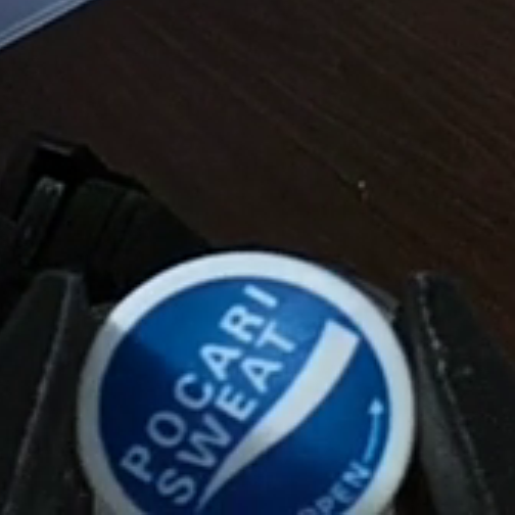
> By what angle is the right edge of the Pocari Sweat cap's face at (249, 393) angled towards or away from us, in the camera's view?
towards us by 2°
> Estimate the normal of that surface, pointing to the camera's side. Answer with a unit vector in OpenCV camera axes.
x=-0.03, y=-0.21, z=-0.98
